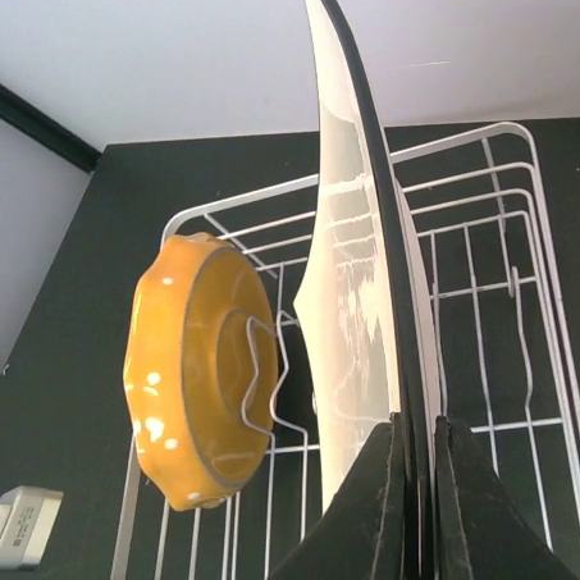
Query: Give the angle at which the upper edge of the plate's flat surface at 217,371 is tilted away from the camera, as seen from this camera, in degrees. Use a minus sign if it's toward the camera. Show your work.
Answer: Normal (right, down, forward): x=0.93, y=-0.10, z=-0.36
Result: 5
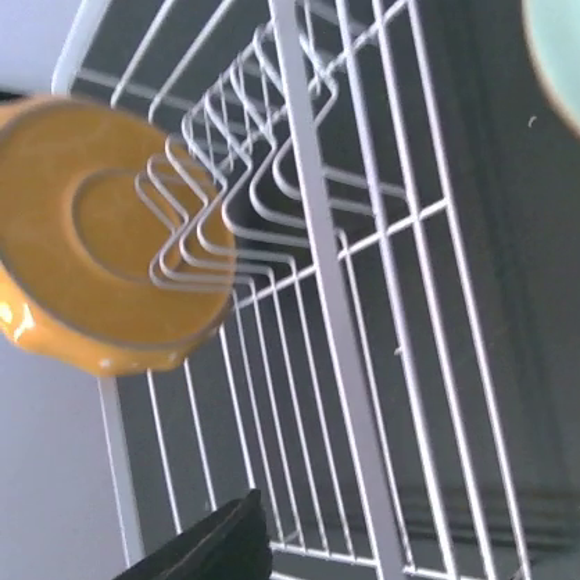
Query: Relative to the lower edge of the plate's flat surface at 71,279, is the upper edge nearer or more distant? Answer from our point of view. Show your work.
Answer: Normal (right, down, forward): x=0.58, y=-0.40, z=-0.71
Result: more distant
